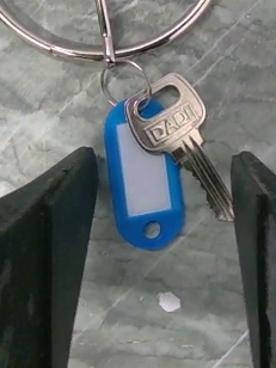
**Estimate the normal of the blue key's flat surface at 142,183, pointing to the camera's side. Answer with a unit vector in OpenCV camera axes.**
[0.12, 0.09, -0.99]

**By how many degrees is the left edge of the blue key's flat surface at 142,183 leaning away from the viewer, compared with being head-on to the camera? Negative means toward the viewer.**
-7

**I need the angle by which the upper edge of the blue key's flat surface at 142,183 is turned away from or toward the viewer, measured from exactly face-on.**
5° toward the viewer

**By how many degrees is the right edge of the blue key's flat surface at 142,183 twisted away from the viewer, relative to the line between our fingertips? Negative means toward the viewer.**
12

